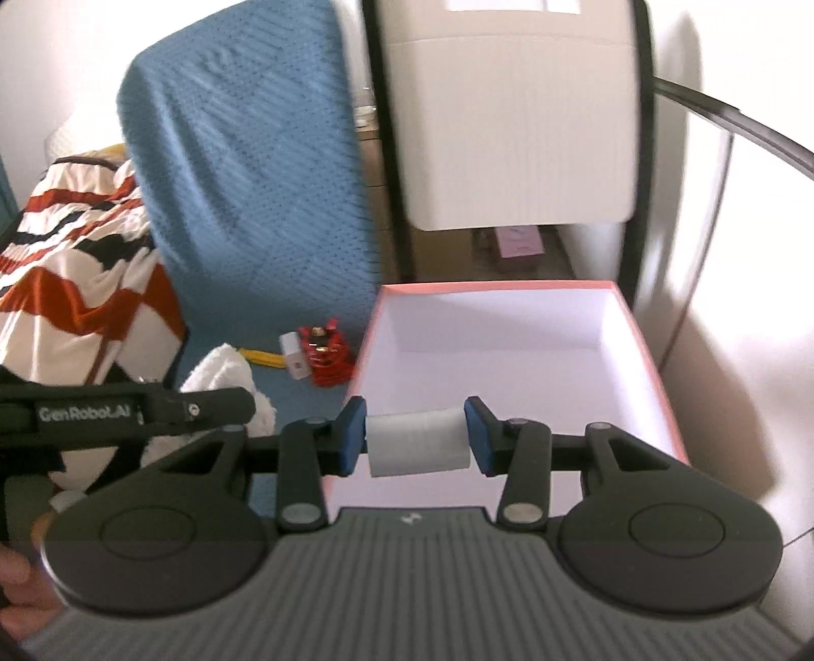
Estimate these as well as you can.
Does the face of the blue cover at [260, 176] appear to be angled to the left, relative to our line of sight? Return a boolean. True
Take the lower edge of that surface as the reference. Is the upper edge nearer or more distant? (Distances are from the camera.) Nearer.
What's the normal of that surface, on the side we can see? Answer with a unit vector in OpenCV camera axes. [-0.16, 0.57, -0.81]
